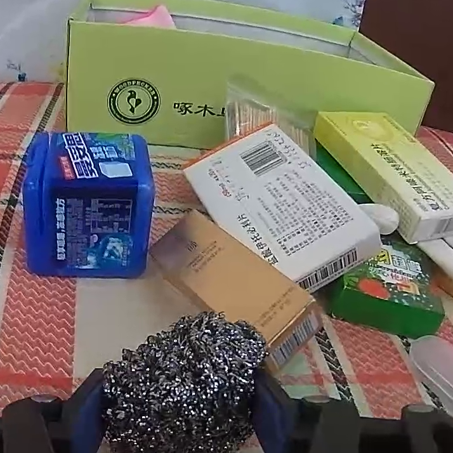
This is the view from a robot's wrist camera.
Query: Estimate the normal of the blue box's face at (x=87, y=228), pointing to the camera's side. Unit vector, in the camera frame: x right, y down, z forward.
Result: [0.21, 0.58, -0.79]
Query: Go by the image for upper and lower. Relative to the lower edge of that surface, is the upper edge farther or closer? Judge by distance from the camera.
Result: closer
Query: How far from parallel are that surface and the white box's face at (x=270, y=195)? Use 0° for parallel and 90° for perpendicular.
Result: 90°
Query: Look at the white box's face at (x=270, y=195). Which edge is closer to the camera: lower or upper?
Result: lower
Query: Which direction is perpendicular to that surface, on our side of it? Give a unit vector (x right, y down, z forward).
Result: [-0.32, -0.72, -0.62]
